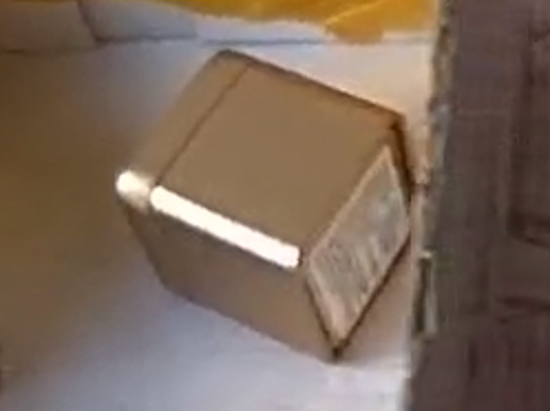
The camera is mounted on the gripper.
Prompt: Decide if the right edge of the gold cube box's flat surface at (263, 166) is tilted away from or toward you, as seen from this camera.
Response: toward

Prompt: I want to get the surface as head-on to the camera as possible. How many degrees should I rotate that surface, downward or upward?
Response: turn it down by 34 deg

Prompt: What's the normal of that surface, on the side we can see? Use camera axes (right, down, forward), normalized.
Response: (-0.22, -0.51, -0.83)

